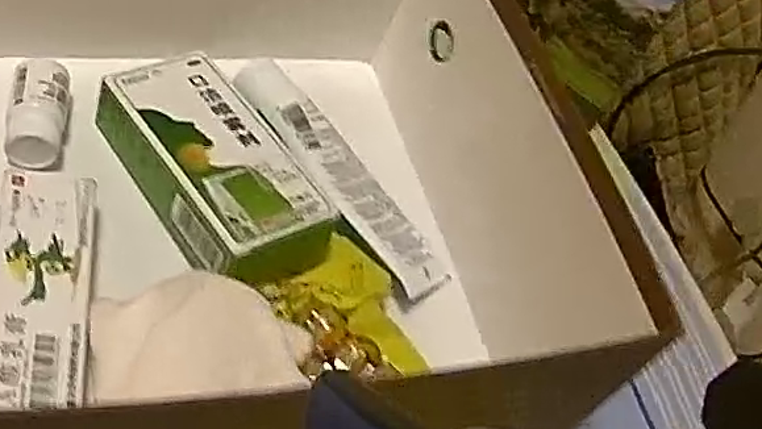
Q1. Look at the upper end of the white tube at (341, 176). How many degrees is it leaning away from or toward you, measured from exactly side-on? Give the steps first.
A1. Ends: upper (244, 64); lower (436, 289)
Axis, lower to upper (right, down, forward): x=-0.65, y=-0.76, z=0.08
Result: 8 deg away from me

